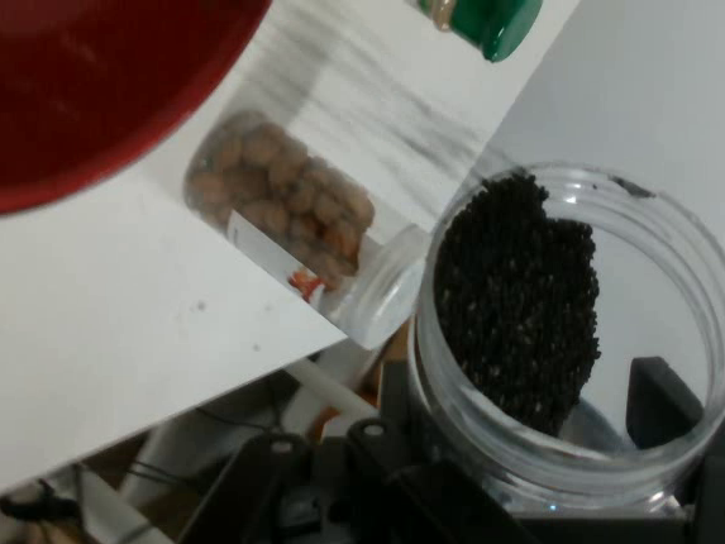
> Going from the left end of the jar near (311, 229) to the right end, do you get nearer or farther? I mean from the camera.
nearer
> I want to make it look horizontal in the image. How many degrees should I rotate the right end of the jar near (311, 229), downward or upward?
turn it up by 39°
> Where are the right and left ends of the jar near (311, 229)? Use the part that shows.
(412, 311) and (202, 141)
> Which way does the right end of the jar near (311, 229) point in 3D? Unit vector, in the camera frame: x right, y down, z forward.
[0.75, 0.61, -0.26]
